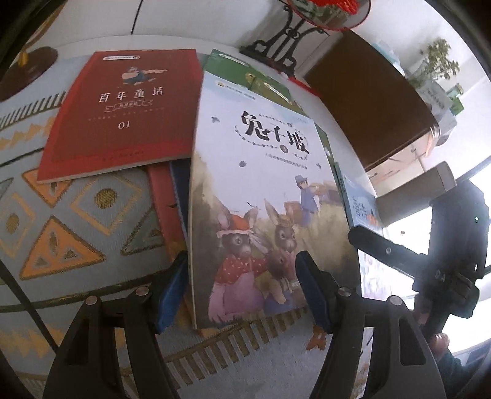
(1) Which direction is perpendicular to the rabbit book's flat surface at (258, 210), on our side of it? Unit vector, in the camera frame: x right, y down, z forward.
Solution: [0.50, -0.37, -0.78]
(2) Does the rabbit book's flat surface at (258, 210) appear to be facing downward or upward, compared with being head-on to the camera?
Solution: Up.
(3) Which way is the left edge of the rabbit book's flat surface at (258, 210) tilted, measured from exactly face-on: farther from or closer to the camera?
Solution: Closer.
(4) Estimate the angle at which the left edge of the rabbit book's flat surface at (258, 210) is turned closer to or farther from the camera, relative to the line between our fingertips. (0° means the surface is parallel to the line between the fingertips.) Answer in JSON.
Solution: {"direction": "closer", "degrees": 29}
